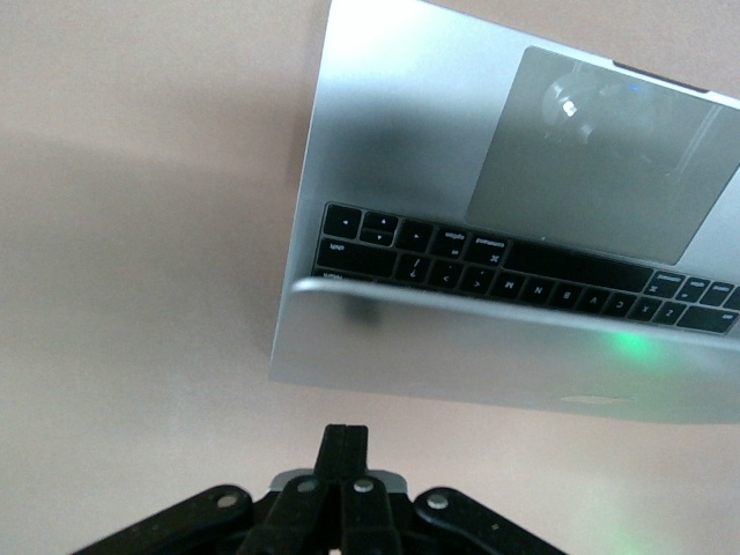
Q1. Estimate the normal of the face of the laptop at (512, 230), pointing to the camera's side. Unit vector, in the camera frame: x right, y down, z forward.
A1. [0.09, 0.50, -0.86]

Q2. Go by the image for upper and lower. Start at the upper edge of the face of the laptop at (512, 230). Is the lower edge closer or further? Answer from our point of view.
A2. Further

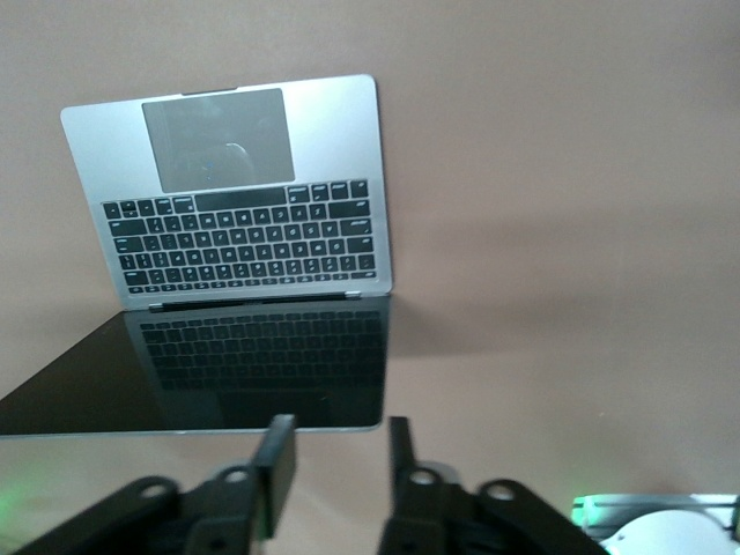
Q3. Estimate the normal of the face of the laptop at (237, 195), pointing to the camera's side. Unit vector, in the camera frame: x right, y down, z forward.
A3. [-0.07, 0.35, -0.93]

